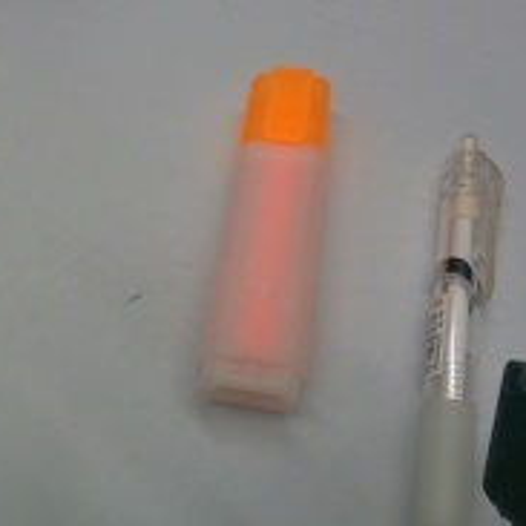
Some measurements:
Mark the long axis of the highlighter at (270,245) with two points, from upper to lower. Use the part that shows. (295,67) and (248,408)
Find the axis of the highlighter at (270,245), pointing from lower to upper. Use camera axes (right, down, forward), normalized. (0.10, -0.79, 0.60)
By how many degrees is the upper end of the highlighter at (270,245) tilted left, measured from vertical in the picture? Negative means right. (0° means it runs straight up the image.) -8
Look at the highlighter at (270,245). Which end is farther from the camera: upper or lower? the upper end
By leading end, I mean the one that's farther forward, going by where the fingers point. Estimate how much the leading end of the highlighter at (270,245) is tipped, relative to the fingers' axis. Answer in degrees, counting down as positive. -44
